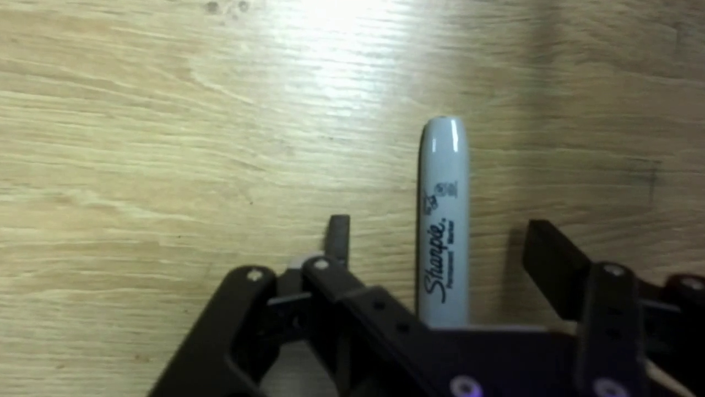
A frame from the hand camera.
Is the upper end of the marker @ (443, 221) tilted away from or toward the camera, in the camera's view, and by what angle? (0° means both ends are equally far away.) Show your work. Ends: upper (444, 116); lower (442, 328)
Axis, lower to upper (right, down, forward): [0.01, -1.00, 0.00]
Result: Toward by 3°
